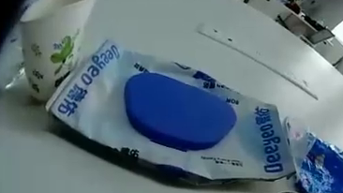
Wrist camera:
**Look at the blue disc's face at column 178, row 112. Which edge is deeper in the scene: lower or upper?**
Upper

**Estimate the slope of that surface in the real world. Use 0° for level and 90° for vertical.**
1 degree

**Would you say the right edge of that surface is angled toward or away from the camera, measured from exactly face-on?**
Away

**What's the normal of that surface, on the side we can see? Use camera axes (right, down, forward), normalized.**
[0.28, -0.73, -0.63]

